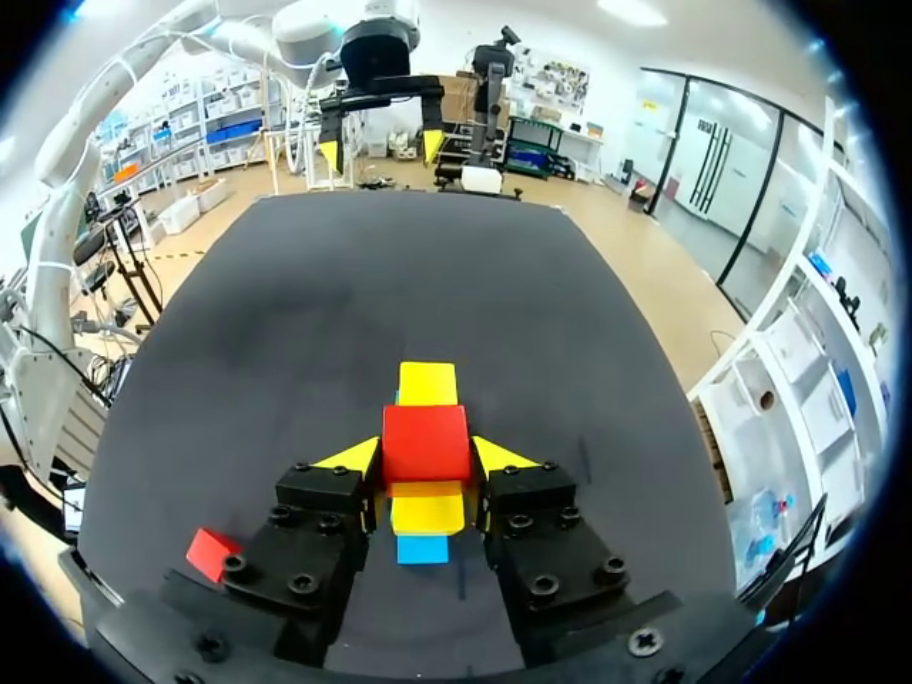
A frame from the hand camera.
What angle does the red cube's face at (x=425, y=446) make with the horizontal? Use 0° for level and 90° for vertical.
7 deg

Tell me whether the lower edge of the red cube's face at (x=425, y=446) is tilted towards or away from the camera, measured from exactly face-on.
towards

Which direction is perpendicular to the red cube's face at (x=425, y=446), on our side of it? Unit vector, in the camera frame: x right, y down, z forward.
(0.03, -0.69, -0.72)

